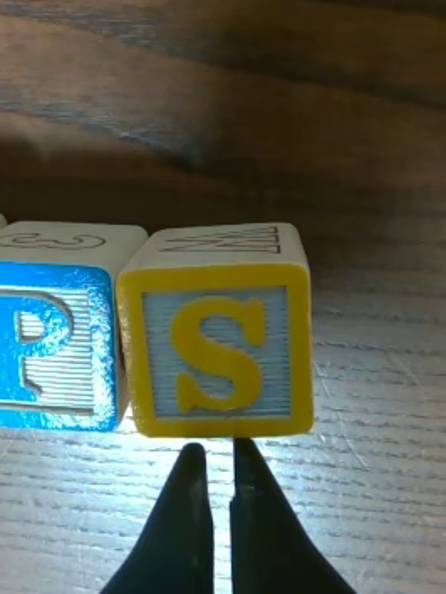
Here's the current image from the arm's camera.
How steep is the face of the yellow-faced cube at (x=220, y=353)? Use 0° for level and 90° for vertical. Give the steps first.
Normal (right, down, forward): x=-0.05, y=0.30, z=-0.95
Up: x=-0.07, y=0.32, z=-0.95
Result: 2 deg.
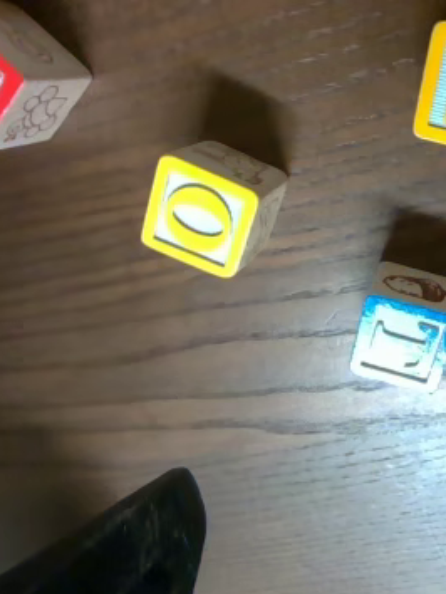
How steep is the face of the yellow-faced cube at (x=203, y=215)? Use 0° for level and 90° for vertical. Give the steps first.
Normal (right, down, forward): x=-0.37, y=0.40, z=-0.84
Up: x=-0.37, y=0.40, z=-0.84
Result: 0 deg.
